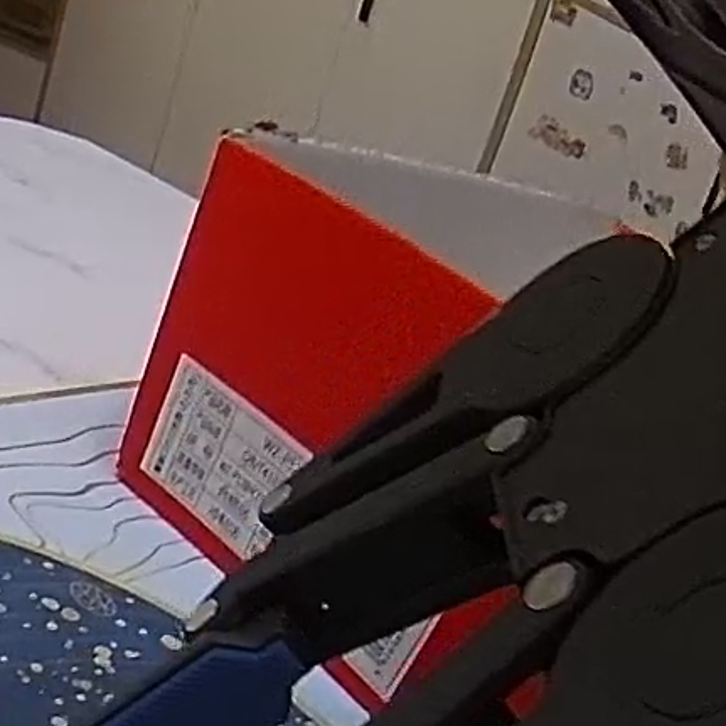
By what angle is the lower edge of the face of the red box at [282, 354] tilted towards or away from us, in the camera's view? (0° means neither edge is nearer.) away from us by 4°
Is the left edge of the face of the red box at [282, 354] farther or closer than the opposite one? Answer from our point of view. farther
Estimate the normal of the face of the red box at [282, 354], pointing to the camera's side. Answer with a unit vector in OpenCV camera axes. [-0.53, 0.05, -0.85]
